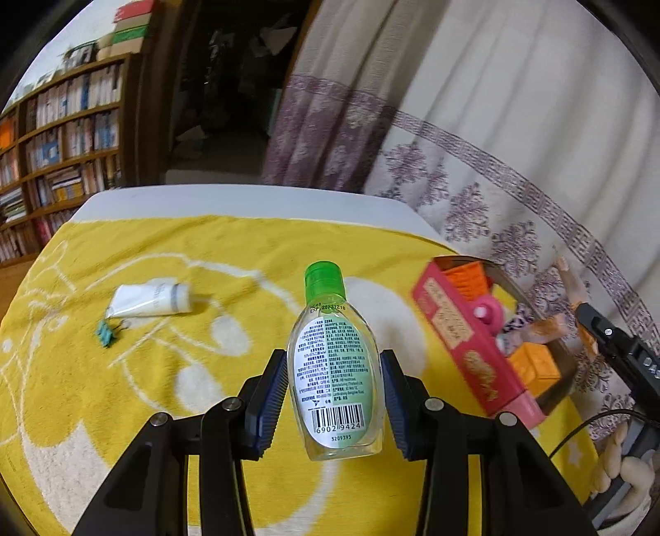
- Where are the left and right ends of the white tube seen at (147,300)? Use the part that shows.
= (104,303) and (190,298)
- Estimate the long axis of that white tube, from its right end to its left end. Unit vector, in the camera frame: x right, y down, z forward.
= x=-0.99, y=0.05, z=-0.09
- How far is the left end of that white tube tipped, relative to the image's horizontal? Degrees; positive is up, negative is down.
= -4
